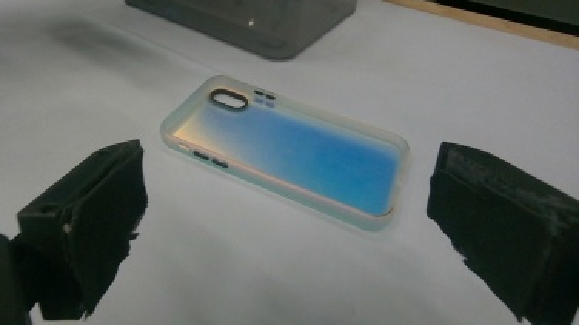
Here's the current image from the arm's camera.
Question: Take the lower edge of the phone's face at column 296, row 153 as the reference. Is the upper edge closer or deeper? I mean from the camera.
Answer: Deeper.

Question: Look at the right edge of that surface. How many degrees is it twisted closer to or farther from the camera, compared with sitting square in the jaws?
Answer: Farther by 1 degree.

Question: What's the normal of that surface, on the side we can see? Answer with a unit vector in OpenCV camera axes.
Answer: x=0.10, y=-0.68, z=-0.73

